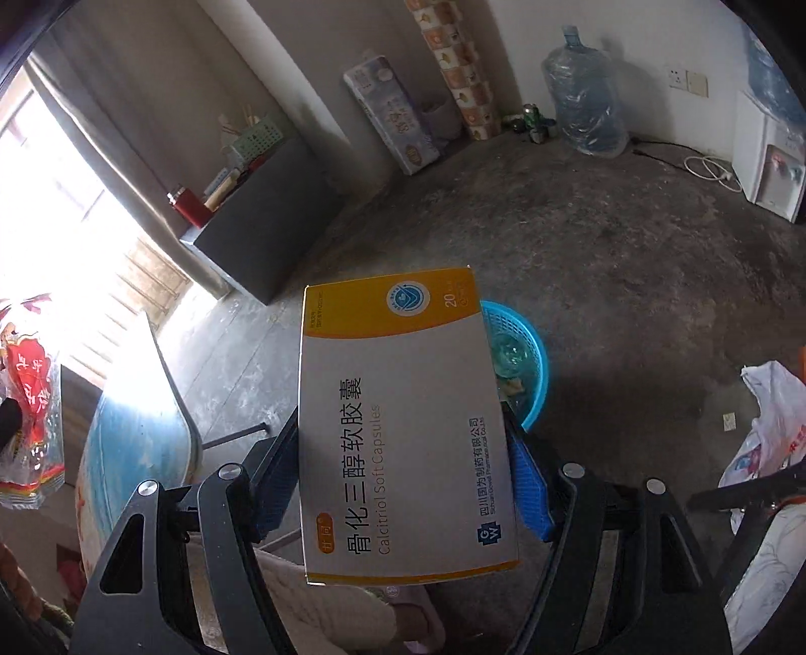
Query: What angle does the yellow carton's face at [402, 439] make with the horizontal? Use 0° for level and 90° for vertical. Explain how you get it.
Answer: Normal (right, down, forward): x=-0.05, y=-0.46, z=-0.89
Up: x=-0.42, y=-0.50, z=-0.75
Result: 23 degrees
